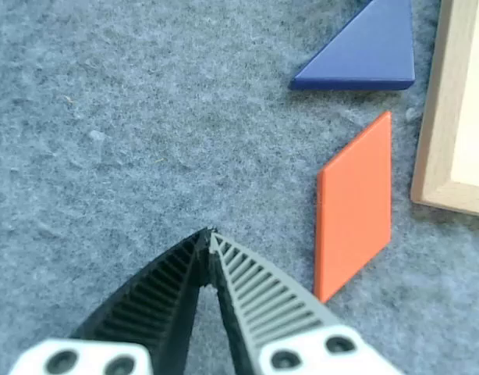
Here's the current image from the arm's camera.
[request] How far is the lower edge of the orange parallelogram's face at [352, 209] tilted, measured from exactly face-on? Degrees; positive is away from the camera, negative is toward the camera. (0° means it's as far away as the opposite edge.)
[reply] -1
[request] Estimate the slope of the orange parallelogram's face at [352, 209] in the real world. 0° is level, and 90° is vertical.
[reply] 2 degrees.
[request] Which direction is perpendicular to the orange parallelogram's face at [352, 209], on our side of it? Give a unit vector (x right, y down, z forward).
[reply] (0.06, -0.07, -1.00)
